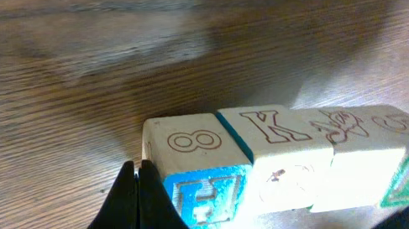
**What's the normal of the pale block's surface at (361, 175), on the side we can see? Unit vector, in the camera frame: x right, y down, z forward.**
[0.37, 0.55, -0.75]

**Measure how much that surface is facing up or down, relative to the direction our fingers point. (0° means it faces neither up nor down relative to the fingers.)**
1 degree down

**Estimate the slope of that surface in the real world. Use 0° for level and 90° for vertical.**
14 degrees

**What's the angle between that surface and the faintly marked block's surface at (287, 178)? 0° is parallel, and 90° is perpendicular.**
1 degree

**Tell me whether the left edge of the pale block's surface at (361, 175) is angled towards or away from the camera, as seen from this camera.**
Towards

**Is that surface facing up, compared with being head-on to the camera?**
No

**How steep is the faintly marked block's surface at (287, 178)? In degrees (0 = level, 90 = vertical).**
13 degrees

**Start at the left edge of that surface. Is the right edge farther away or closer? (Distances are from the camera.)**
Farther away

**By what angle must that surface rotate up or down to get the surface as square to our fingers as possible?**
0 degrees

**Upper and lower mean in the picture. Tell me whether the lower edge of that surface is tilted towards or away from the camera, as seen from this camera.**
Away

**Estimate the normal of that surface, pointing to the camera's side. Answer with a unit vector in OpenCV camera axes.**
[0.39, 0.54, -0.75]

